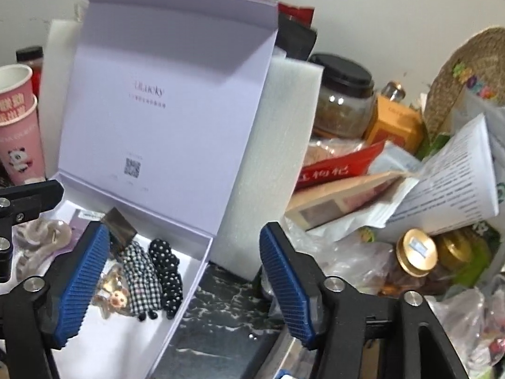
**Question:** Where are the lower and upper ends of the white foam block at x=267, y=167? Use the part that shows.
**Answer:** x=225, y=271 and x=301, y=60

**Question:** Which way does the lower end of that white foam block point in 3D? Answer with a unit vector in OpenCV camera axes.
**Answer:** x=-0.31, y=0.85, z=0.42

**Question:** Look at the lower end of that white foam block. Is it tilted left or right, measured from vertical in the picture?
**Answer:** Left

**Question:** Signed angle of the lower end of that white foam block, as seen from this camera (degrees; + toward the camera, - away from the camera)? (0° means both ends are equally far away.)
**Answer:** -23

